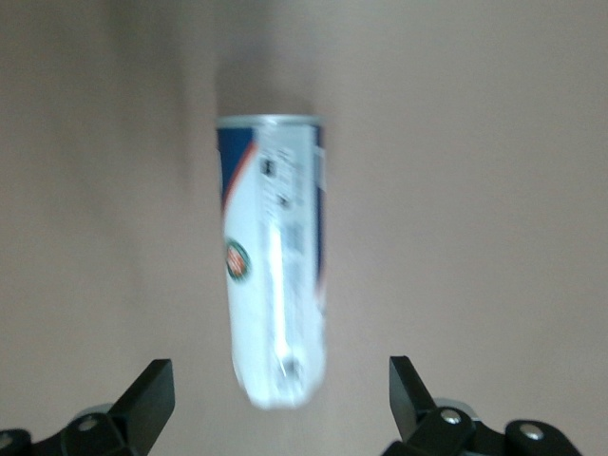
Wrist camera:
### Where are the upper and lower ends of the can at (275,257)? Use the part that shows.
(271,114) and (279,408)

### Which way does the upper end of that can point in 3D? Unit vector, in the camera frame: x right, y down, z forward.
[0.00, -0.96, -0.28]

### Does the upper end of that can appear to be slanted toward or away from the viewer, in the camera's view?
Toward

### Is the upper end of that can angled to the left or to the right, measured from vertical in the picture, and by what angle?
Left by 1 degree

